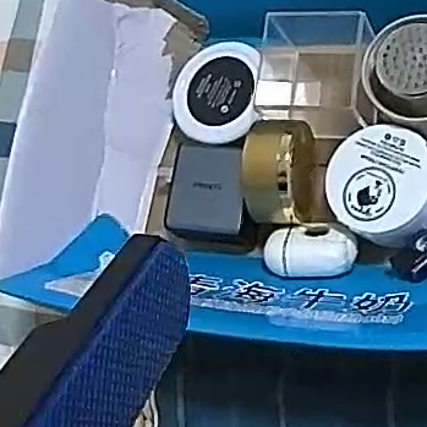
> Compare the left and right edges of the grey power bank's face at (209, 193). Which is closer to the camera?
The right edge.
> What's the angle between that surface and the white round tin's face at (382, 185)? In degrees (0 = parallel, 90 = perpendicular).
10 degrees.
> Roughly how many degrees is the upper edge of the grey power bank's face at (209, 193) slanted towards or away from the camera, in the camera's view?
Away from the camera by 18 degrees.
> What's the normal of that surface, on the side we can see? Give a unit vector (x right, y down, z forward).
(-0.38, -0.26, -0.89)
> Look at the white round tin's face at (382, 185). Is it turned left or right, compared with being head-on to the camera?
Left.
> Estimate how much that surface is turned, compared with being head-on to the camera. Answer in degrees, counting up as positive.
19
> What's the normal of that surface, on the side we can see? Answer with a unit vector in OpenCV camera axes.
(-0.52, -0.27, -0.81)
